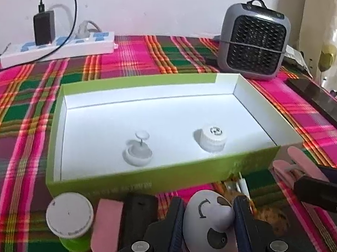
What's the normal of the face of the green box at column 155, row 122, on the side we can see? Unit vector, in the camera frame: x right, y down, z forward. (0.09, -0.77, -0.63)
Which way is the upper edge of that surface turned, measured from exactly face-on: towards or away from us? Away.
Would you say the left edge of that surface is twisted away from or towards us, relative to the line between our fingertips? Towards.
